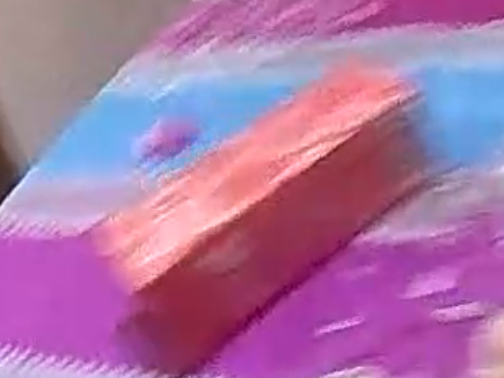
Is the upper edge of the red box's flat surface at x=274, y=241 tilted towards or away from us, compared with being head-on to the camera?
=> Towards
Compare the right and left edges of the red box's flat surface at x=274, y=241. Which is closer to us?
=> Left
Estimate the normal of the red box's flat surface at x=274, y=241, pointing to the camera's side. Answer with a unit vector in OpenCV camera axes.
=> x=0.39, y=0.24, z=-0.89
